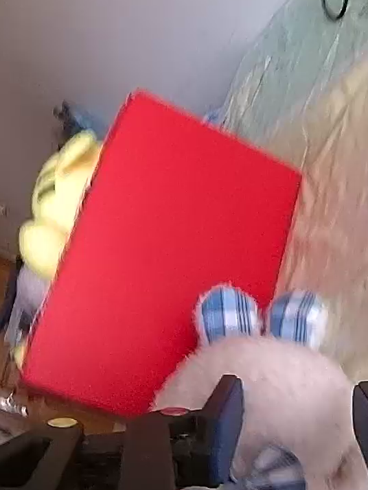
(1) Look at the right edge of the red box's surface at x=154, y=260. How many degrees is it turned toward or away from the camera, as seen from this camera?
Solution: 16 deg away
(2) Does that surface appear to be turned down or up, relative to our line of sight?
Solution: up
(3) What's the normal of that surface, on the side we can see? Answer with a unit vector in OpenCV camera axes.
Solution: [0.32, -0.27, -0.91]
